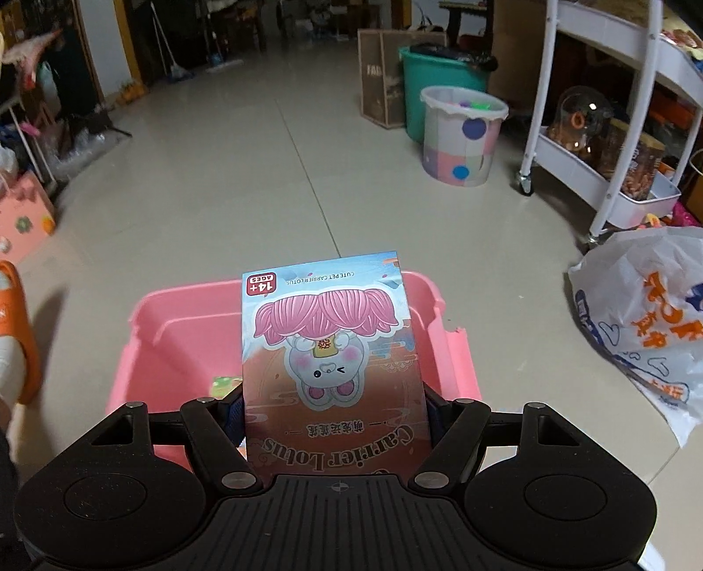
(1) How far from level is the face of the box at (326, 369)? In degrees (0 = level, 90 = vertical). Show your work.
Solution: Normal (right, down, forward): x=-0.04, y=-0.42, z=-0.91
Up: x=-0.02, y=-0.66, z=-0.75
Result: 16°
